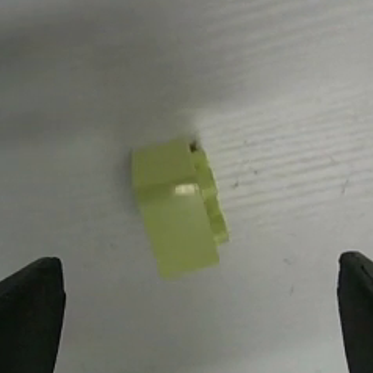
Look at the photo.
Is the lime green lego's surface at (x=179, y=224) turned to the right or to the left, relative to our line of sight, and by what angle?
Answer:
3° to the right
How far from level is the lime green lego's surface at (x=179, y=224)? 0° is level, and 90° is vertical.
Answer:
6°
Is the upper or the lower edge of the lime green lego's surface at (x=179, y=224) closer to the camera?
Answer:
The upper edge
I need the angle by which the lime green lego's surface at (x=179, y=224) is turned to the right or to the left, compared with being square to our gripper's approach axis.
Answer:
6° to the right
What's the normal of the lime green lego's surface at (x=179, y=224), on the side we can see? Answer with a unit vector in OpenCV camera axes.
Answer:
[0.05, 0.49, -0.87]
